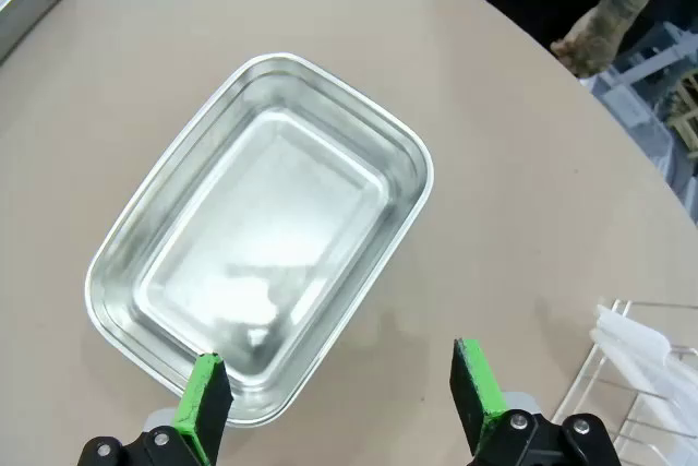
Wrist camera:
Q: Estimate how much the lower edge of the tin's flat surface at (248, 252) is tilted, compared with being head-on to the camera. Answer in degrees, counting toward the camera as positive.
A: 8
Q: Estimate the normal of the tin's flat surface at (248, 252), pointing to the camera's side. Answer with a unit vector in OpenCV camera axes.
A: x=0.17, y=-0.18, z=-0.97
